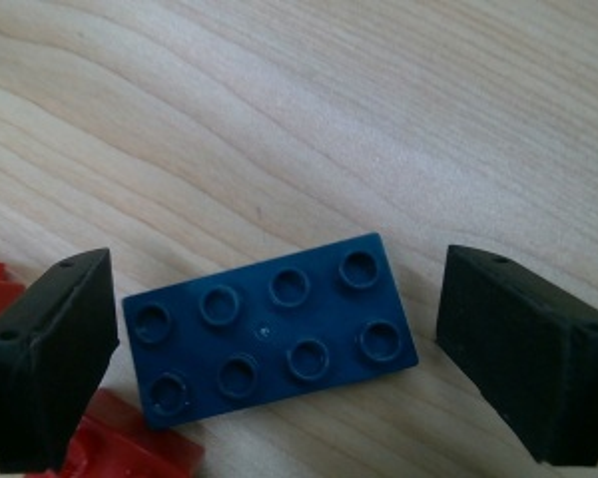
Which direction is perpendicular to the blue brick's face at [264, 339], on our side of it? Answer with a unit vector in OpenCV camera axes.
x=0.06, y=-0.18, z=-0.98
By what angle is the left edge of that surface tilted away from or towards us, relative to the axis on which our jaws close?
away from us by 5°
